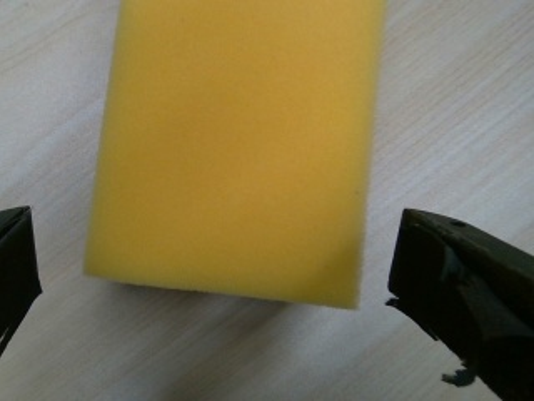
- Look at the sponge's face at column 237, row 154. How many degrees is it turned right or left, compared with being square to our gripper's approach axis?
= 3 degrees left
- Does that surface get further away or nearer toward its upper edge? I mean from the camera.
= further away
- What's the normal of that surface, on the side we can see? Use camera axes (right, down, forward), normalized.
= x=0.18, y=-0.09, z=-0.98
